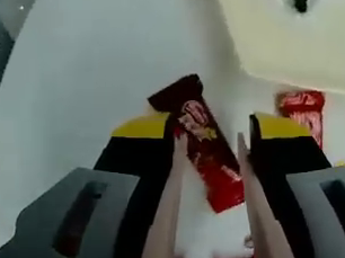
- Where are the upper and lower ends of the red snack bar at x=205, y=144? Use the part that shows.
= x=178, y=79 and x=235, y=205
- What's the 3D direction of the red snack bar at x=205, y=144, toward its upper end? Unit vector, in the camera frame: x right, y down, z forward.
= x=-0.36, y=-0.93, z=0.01
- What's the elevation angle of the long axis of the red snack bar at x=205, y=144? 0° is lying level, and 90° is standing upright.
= 0°.
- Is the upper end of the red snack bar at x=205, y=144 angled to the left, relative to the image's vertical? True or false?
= True.
